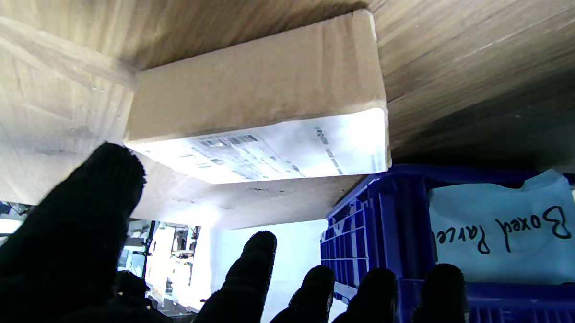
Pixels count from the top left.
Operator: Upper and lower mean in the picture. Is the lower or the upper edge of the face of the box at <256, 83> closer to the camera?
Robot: The lower edge
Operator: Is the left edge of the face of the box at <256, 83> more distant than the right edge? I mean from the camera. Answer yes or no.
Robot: Yes
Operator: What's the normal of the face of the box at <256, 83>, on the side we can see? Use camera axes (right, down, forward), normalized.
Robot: x=-0.36, y=-0.30, z=-0.88
